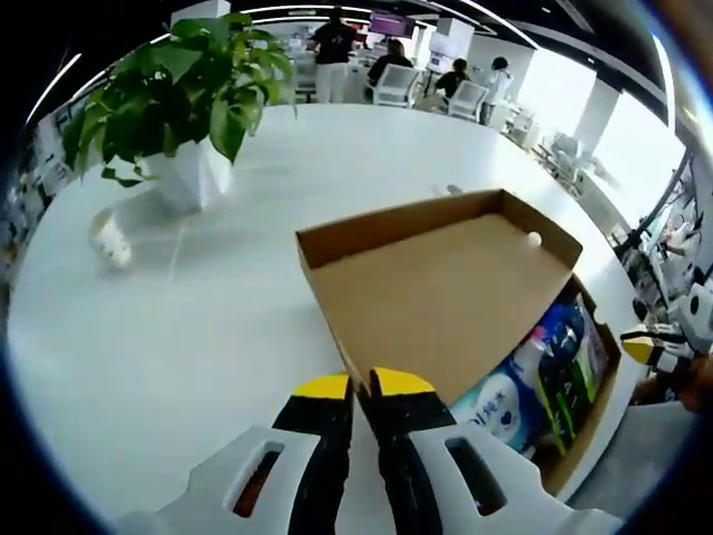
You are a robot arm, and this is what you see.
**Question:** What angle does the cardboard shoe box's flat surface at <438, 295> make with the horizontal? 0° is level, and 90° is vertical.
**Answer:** 10°

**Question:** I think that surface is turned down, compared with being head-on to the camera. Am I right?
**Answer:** no

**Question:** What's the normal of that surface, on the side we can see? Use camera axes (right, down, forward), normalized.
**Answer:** x=0.01, y=-0.70, z=-0.72

